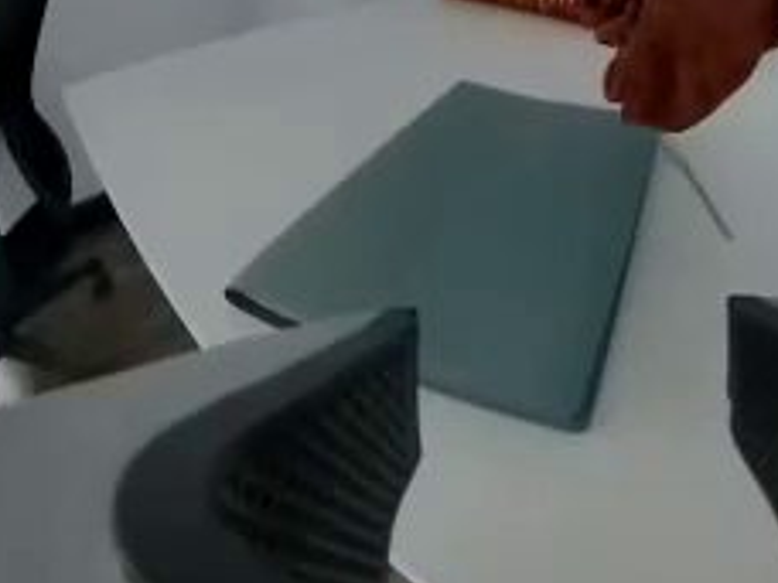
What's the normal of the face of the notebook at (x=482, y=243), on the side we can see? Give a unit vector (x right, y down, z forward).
x=-0.14, y=-0.66, z=-0.73
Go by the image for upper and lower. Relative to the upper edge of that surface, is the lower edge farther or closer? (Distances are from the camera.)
Closer
